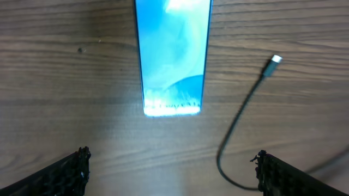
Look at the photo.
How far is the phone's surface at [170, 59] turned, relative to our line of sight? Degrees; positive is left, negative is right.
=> -5
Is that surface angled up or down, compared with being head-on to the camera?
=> Down
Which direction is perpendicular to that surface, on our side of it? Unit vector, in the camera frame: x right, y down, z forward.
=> x=0.10, y=0.49, z=-0.86
